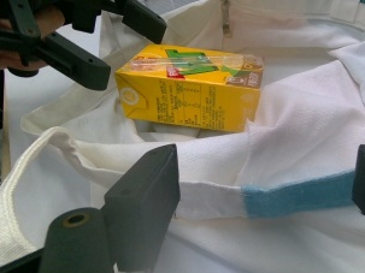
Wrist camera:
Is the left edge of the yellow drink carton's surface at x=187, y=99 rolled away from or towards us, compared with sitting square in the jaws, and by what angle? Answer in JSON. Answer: {"direction": "away", "degrees": 6}
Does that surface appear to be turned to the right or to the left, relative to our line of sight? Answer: left
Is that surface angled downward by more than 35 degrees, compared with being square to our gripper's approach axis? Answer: no
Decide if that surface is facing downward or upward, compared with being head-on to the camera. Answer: down
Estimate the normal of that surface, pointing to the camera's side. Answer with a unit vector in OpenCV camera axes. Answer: x=-0.29, y=0.53, z=-0.80
